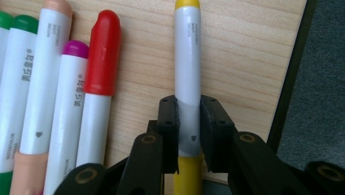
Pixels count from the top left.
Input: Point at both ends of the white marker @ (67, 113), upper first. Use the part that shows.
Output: (77, 40) and (57, 193)
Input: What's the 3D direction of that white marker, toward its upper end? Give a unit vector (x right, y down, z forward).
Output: [0.14, -0.99, -0.02]
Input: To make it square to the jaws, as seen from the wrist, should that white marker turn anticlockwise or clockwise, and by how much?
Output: Turn it anticlockwise by 8°
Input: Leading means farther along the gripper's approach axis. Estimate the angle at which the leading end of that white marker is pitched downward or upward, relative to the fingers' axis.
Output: Up by 73°
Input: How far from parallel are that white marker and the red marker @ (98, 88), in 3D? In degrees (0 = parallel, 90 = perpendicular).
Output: 2°
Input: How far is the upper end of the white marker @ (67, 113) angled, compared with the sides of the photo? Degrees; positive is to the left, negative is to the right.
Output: -7
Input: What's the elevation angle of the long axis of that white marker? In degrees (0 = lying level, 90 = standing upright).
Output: 1°
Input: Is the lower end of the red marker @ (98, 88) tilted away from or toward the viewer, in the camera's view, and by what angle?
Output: Away by 5°
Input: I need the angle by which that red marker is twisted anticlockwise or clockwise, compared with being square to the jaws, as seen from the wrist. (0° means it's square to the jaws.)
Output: Clockwise by 9°
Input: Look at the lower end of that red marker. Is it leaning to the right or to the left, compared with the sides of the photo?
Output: Left
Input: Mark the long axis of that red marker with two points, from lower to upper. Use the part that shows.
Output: (87, 166) and (110, 10)
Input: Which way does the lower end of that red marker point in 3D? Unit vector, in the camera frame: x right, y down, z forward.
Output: [-0.16, 0.98, 0.06]
